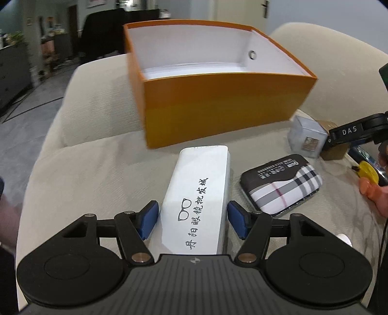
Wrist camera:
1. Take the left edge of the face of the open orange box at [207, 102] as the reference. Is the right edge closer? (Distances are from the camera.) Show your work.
Normal (right, down, forward): x=0.37, y=0.81, z=-0.46
Result: no
